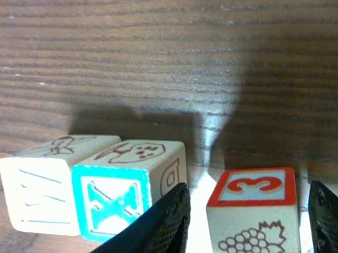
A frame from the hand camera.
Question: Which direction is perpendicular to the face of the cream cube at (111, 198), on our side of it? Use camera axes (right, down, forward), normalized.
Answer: [-0.42, 0.23, -0.88]

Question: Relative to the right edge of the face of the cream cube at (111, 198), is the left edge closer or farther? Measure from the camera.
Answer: Farther.

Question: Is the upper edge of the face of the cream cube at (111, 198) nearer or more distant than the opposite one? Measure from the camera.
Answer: Nearer.

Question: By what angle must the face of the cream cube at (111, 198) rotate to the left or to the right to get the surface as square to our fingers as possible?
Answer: Turn it to the right by 9 deg.

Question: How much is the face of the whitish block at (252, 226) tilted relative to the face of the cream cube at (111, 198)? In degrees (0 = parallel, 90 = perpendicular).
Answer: 1 deg.

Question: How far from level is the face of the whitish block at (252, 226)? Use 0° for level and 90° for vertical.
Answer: 1 deg.

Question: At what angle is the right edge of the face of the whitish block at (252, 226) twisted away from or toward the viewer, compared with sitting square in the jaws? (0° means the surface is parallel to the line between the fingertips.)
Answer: Toward the viewer by 9 deg.

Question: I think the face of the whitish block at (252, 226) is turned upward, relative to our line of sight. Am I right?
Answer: No.

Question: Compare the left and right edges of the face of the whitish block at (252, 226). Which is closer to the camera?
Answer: The right edge.

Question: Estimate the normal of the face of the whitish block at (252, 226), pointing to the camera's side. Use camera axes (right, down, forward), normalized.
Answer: [-0.43, 0.22, -0.87]

